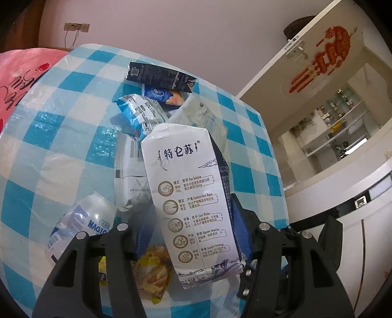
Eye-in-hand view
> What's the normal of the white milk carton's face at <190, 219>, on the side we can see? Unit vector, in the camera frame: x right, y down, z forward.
[0.04, -0.19, -0.98]
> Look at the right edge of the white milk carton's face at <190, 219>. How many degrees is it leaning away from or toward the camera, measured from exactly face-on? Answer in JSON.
{"direction": "none", "degrees": 0}
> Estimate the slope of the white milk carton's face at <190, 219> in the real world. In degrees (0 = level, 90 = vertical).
34 deg
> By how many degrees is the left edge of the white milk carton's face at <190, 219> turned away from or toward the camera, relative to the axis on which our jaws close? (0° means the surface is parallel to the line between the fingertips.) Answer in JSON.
{"direction": "none", "degrees": 0}
